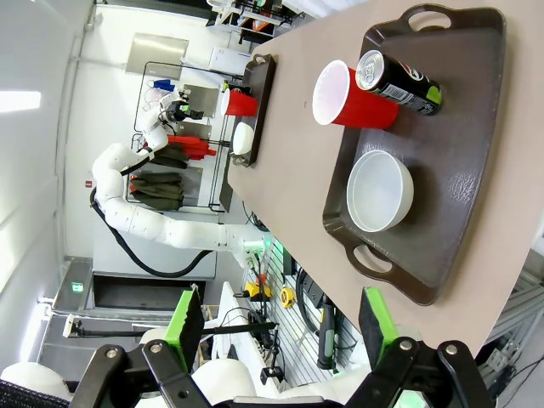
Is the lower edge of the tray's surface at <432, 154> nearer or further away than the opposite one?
Nearer
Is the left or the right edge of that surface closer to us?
The right edge
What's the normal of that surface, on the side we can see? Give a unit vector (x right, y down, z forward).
x=-0.91, y=-0.08, z=-0.41
